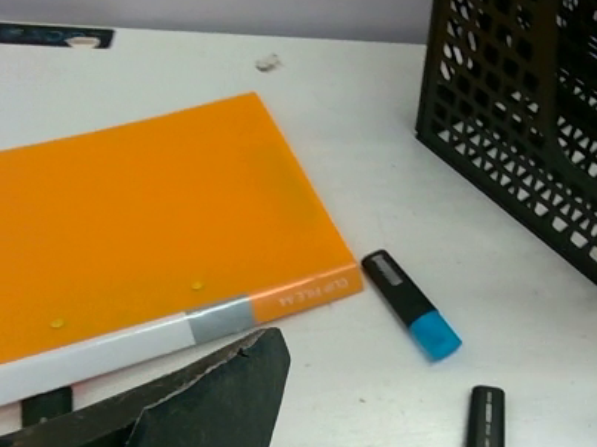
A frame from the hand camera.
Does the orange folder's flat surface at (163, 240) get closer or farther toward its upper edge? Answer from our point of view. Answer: Farther.
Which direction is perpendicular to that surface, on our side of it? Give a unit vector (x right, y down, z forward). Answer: (-0.06, -0.68, -0.73)
